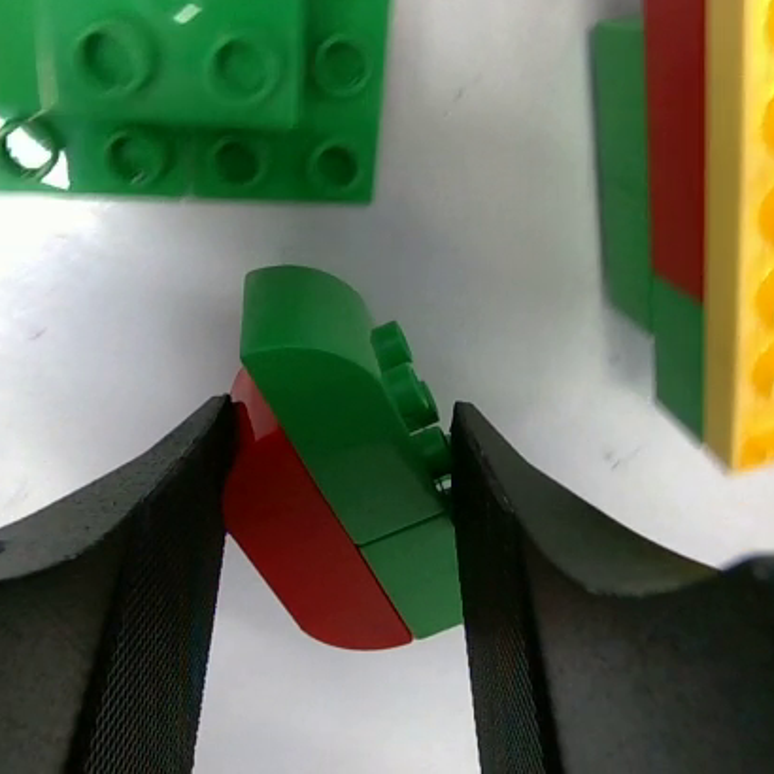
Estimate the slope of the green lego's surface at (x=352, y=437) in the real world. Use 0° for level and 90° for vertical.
9 deg
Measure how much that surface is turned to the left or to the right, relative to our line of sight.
4 deg right
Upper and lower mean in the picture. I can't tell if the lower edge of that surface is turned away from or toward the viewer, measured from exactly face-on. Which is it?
away
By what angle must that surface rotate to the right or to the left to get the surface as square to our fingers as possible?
turn it 6 deg left
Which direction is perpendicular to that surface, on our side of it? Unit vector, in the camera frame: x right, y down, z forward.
[0.09, 0.59, -0.80]
